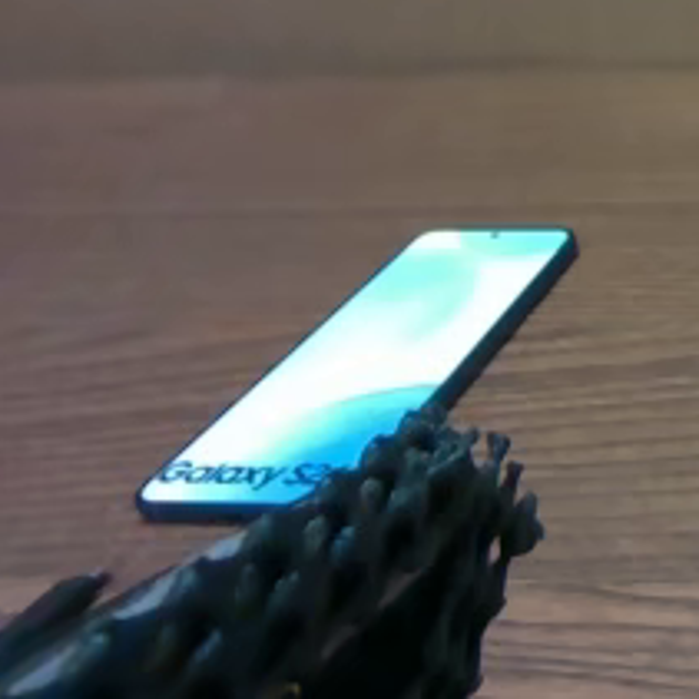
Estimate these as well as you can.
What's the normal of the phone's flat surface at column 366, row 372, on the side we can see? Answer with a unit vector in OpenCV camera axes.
(-0.34, -0.80, -0.49)
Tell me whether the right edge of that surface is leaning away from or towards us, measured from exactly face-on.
Towards.
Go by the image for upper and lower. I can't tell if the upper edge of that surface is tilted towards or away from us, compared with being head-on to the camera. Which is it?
Away.
